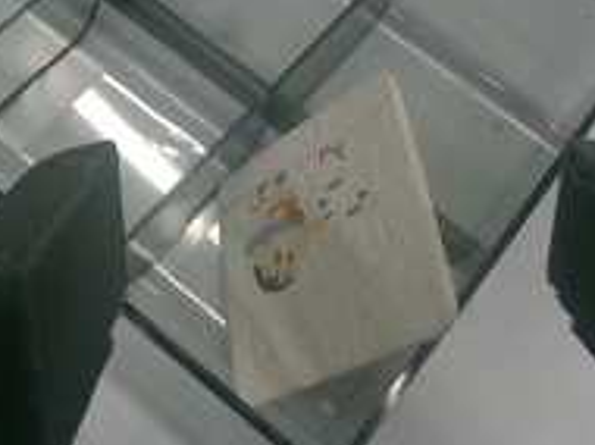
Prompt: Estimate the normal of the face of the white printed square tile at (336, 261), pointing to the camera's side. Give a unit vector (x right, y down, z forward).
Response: [-0.69, -0.22, -0.69]

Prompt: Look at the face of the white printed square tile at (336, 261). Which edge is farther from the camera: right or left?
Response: left

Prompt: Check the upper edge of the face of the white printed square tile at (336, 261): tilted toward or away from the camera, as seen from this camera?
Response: away

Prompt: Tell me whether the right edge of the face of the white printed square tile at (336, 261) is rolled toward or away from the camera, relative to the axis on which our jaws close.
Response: toward

